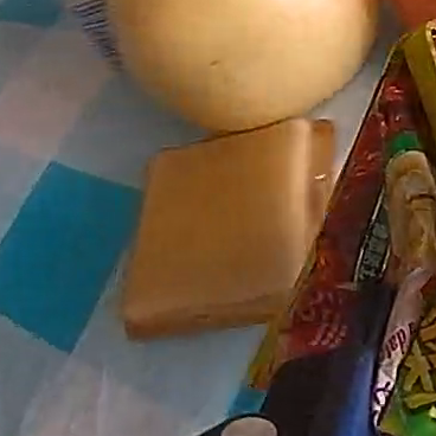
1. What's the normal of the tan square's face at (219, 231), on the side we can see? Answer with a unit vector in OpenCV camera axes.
(-0.49, -0.49, -0.73)
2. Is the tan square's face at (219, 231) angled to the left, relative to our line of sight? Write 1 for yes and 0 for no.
1
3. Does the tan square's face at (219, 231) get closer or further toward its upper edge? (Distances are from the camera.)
Further.
